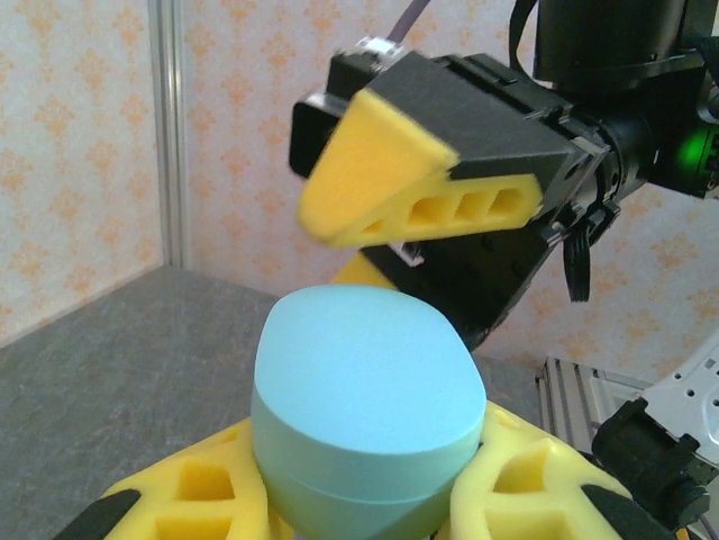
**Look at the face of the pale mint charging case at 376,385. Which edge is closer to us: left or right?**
The left edge

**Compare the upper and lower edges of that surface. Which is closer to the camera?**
The lower edge

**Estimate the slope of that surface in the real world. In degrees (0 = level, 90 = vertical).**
1 deg

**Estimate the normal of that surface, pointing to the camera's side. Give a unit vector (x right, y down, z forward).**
x=0.11, y=-0.90, z=-0.41

